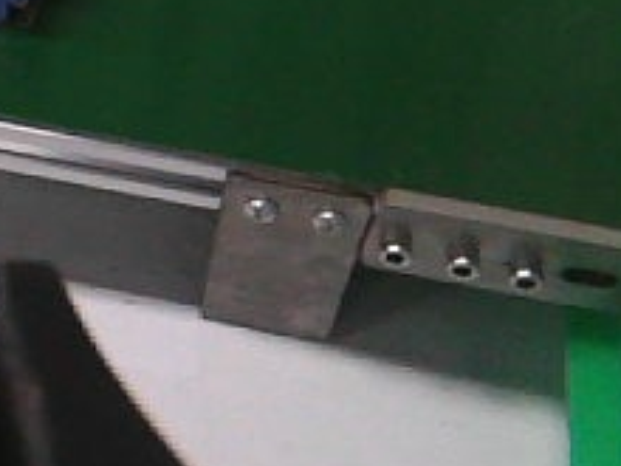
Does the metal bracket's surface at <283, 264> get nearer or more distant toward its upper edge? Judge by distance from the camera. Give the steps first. Normal (right, down, forward): x=-0.09, y=0.85, z=-0.52
Result: Nearer.
